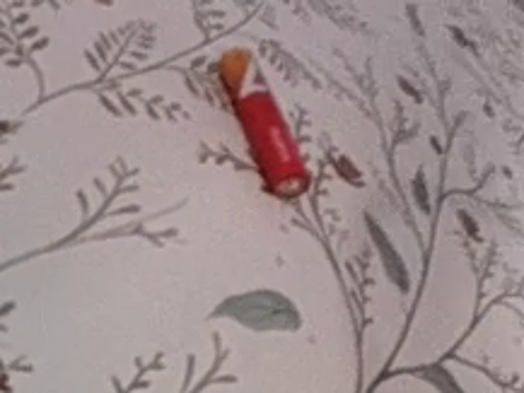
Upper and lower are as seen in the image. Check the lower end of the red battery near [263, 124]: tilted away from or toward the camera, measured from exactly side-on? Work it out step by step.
Ends: lower [293, 198]; upper [229, 51]
Axis, upper to lower (right, down, forward): x=0.28, y=0.82, z=-0.50
Result: toward
